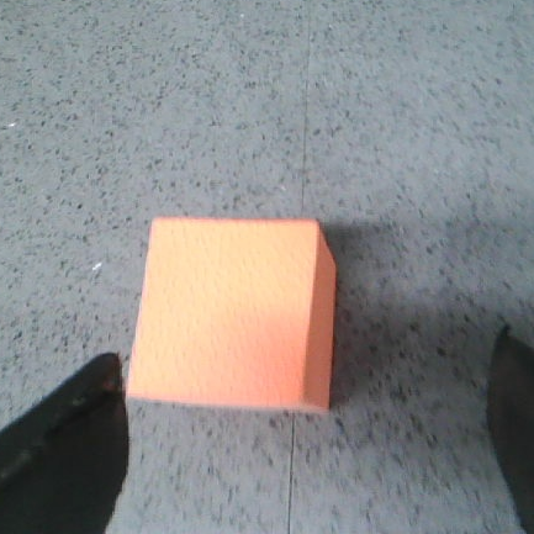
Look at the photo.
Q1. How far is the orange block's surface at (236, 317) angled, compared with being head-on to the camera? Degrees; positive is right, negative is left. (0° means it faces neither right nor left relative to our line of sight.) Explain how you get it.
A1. Normal (right, down, forward): (-0.18, -0.29, -0.94)
Result: -14

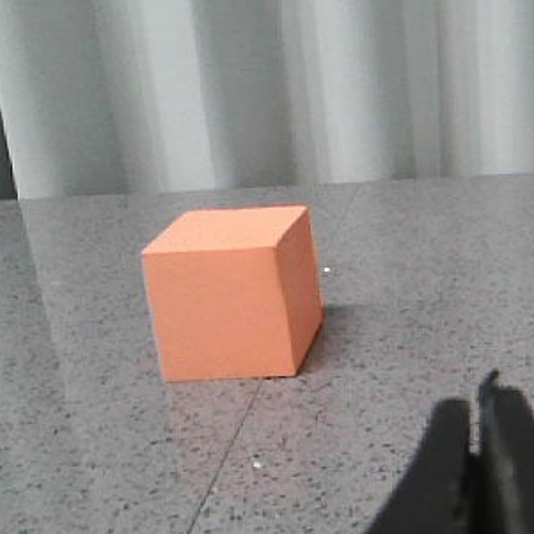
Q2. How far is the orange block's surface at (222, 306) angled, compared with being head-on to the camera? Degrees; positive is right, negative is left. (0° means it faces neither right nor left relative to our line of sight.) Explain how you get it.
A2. Normal (right, down, forward): (-0.23, 0.35, -0.91)
Result: -17

